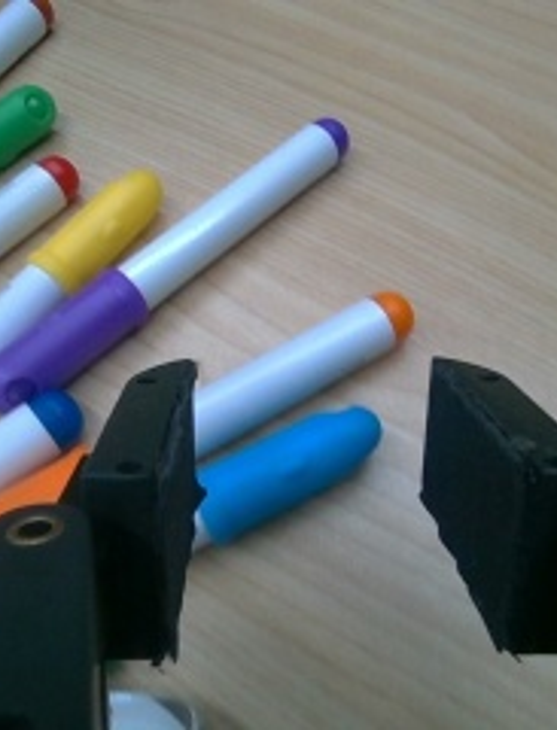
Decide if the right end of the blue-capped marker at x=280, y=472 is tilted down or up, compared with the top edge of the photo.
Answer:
Up.
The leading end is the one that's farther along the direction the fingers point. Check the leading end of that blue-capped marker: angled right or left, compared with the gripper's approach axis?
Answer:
Right.
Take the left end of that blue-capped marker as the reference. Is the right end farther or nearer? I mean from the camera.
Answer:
Farther.
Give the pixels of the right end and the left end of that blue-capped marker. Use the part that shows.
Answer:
x=377, y=418 and x=181, y=527
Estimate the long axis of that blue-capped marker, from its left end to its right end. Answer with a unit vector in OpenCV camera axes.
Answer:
x=0.86, y=-0.44, z=0.26
